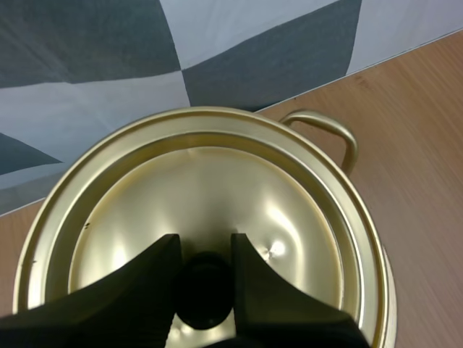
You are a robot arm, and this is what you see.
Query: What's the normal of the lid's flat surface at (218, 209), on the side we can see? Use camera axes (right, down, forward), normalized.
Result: (0.01, -0.17, -0.99)
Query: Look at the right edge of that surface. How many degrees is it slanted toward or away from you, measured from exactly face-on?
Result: 2° toward
